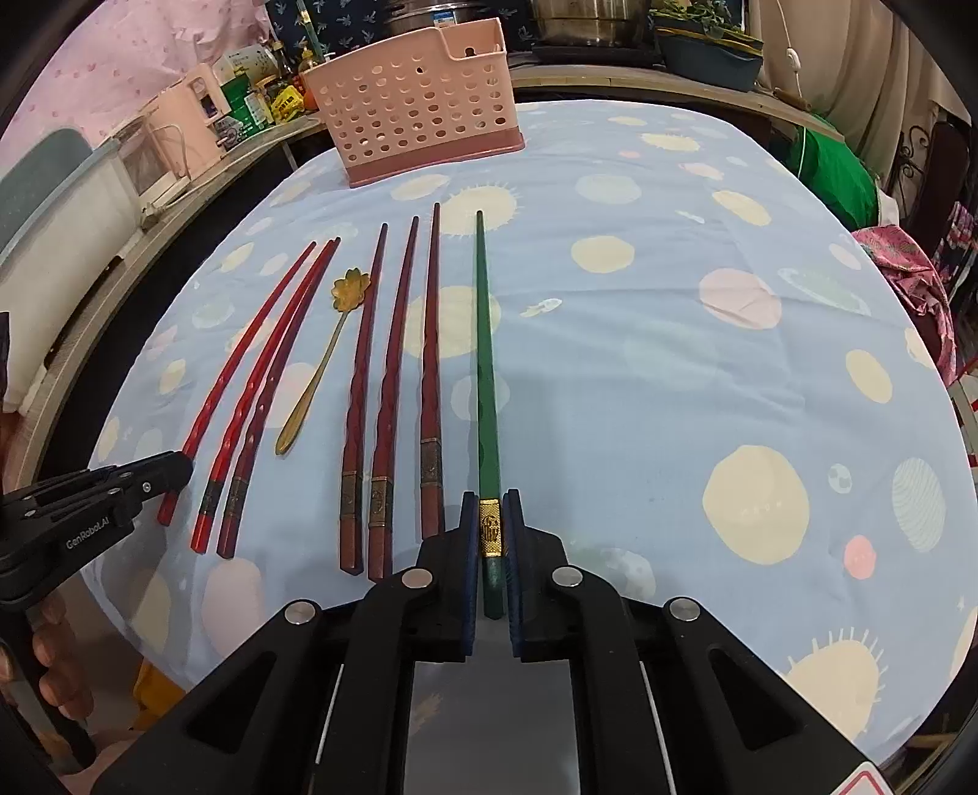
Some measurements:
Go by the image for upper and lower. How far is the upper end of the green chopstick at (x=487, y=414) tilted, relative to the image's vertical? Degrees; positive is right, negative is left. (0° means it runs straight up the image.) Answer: -2
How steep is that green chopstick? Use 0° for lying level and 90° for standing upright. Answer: 4 deg.
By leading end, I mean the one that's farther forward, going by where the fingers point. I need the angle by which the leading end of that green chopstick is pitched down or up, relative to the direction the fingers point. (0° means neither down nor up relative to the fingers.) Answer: 39 deg up.
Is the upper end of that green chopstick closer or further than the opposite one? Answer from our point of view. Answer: Further.
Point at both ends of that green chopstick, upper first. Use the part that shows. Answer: (x=479, y=210) and (x=496, y=619)
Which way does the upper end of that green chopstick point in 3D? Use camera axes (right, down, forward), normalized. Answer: [-0.04, -0.79, 0.61]
